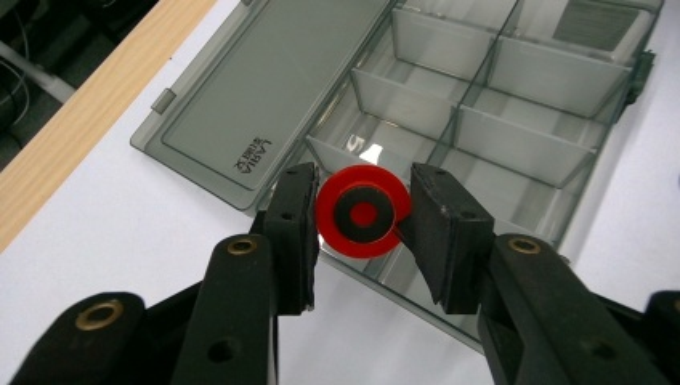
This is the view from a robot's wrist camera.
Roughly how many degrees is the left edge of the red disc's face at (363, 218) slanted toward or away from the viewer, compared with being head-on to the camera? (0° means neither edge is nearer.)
4° toward
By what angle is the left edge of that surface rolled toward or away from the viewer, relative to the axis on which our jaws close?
0°
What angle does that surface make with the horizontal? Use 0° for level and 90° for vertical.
21°
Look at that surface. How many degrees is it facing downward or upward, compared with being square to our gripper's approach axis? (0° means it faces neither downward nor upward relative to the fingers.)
22° up
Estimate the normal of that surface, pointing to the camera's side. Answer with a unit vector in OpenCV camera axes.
x=0.01, y=-0.08, z=-1.00
